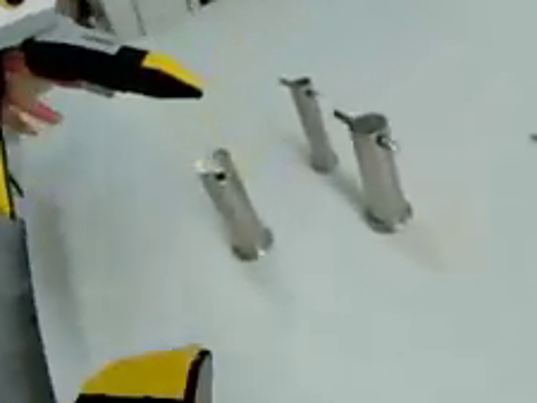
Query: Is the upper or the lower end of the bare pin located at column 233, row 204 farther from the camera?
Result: The lower end
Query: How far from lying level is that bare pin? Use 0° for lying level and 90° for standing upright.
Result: 90°
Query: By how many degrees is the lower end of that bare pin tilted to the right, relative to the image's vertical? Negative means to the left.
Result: 26
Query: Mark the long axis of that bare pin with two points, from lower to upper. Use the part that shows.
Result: column 259, row 256 and column 209, row 153
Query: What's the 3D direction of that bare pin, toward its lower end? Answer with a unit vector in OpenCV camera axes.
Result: (0.31, 0.72, 0.63)
